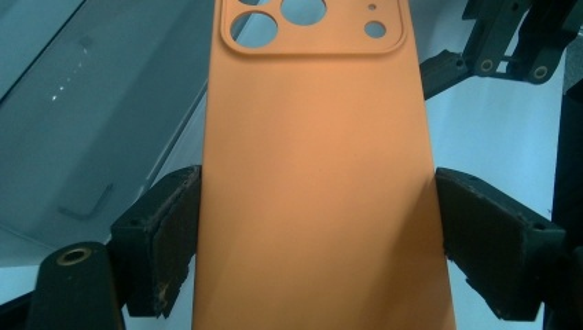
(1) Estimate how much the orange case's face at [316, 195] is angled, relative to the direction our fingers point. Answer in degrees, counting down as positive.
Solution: -33
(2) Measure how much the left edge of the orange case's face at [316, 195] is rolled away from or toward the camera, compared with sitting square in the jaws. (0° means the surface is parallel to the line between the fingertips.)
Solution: Toward by 2°.
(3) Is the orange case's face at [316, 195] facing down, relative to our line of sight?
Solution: No.
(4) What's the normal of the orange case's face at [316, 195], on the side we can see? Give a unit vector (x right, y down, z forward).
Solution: [0.03, -0.27, -0.96]
